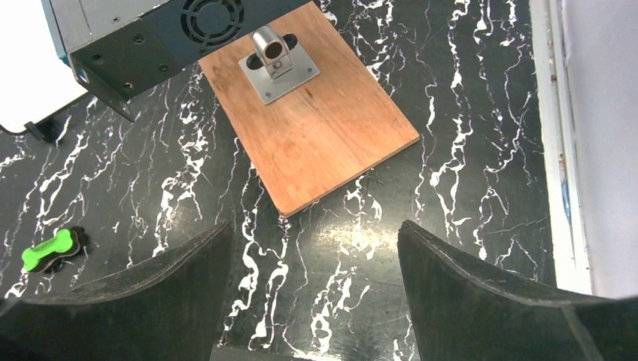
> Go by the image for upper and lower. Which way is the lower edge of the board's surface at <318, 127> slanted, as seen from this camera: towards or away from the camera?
towards the camera
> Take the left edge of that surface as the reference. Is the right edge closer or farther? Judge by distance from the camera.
closer
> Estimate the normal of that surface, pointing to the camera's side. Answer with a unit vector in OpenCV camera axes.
x=-0.14, y=-0.32, z=-0.94
